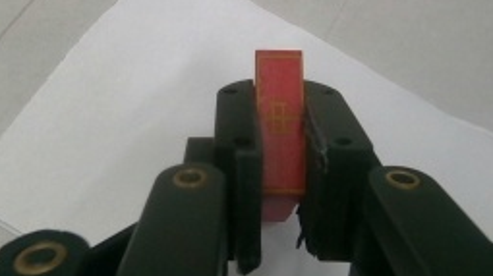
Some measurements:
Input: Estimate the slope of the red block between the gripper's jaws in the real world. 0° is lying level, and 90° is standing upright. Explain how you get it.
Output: Ends: lower (x=285, y=220); upper (x=278, y=50)
Axis, upper to lower (right, down, forward): [0.03, 0.98, -0.21]
Up: [0.11, -0.34, -0.94]
Result: 8°.
